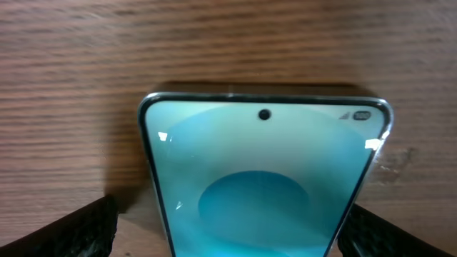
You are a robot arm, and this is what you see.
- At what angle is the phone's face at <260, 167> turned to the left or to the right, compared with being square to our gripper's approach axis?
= left by 1 degree
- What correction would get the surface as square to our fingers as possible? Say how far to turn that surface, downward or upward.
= turn it up by 6 degrees
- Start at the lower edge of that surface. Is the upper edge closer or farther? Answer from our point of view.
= closer
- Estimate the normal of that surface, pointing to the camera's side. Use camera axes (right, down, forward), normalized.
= x=-0.03, y=0.52, z=-0.85
